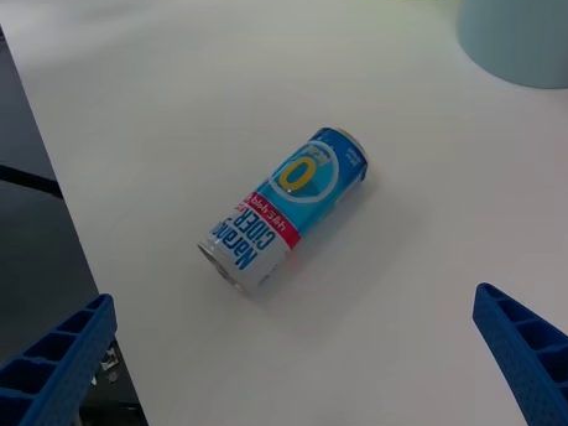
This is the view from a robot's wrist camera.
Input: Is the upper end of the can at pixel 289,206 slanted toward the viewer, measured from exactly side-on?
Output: no
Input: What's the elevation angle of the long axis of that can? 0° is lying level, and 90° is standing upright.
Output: 1°
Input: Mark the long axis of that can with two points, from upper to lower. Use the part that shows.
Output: 352,137 and 224,276
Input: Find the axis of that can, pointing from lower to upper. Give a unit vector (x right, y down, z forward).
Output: [0.66, -0.71, 0.26]
